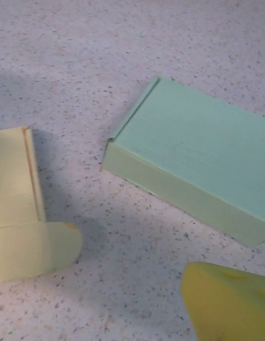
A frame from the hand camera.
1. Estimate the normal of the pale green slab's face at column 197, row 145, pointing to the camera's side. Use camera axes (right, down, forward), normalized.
x=0.19, y=-0.50, z=-0.85
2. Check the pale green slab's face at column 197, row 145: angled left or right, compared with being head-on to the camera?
Right
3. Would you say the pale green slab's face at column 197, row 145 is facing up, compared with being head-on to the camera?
Yes
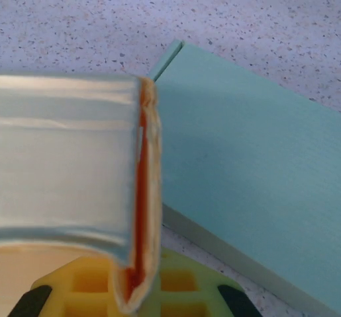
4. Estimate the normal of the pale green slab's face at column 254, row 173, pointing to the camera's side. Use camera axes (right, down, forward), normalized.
x=0.10, y=-0.38, z=-0.92
